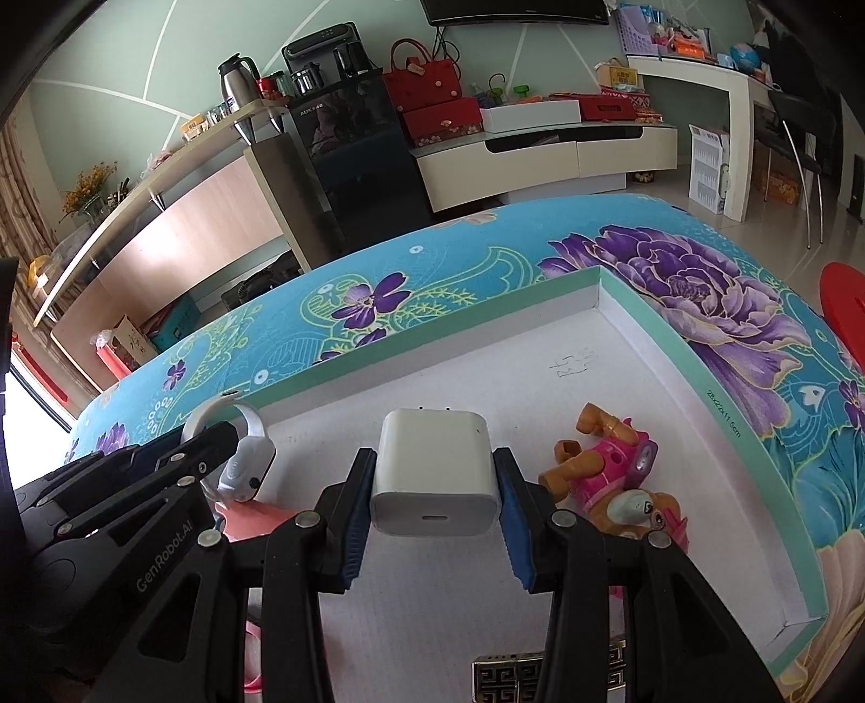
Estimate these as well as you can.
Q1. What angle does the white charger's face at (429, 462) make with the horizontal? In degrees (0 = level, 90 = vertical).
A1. 21 deg

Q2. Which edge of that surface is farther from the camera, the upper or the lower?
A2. the upper edge

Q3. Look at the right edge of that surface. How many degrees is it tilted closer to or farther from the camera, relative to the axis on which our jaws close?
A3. farther from the camera by 2 deg

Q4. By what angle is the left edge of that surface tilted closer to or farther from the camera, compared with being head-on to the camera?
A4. closer to the camera by 2 deg

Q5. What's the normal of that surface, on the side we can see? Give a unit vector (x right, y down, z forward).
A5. x=0.04, y=-0.82, z=-0.57

